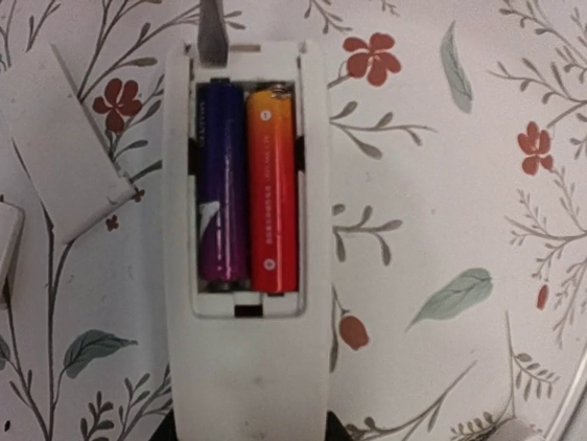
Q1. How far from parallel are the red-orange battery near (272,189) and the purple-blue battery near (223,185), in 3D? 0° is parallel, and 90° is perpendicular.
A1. 1°

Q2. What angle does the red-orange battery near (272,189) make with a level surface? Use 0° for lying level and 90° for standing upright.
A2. 0°

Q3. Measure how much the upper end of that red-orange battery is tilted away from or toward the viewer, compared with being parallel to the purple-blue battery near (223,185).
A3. toward the viewer by 1°

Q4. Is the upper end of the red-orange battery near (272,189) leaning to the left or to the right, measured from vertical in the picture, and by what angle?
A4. 0°

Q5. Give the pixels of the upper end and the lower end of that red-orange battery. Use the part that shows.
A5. (271,85) and (273,293)

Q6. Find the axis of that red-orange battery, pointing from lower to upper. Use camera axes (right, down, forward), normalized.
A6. x=0.00, y=-1.00, z=0.01

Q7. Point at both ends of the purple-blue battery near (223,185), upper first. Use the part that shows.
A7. (224,80) and (223,290)

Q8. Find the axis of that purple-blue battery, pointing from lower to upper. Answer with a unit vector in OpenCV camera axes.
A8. x=0.00, y=-1.00, z=0.04

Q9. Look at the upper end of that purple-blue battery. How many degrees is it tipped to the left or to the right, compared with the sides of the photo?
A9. 0°

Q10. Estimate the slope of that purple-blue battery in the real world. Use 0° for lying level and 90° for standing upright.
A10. 1°

